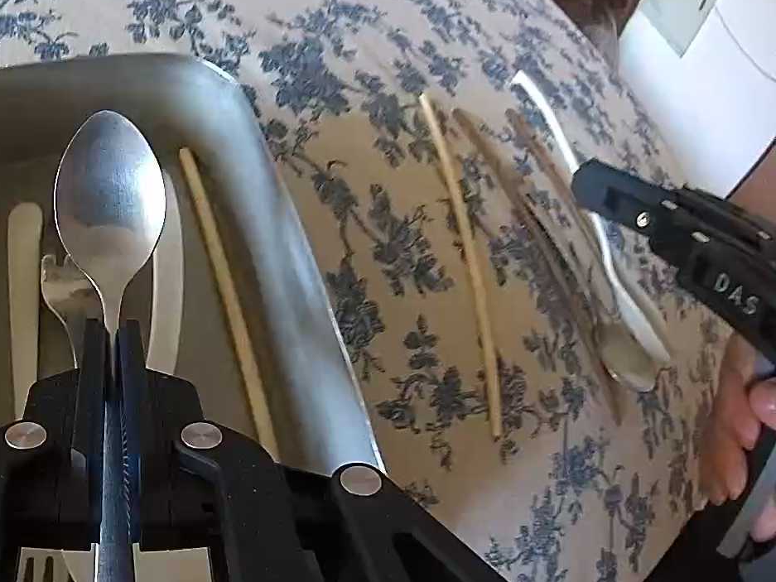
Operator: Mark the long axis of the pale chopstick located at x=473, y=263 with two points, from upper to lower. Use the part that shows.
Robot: x=422, y=92 and x=496, y=439
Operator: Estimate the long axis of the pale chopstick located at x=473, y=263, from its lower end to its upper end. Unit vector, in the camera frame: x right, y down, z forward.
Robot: [-0.13, -0.90, 0.41]
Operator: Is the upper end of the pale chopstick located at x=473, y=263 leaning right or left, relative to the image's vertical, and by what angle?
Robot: Left by 12 degrees.
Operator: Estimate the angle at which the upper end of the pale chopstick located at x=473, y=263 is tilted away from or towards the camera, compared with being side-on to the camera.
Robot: Away from the camera by 28 degrees.
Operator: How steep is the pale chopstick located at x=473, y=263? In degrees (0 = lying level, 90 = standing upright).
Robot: 0 degrees.
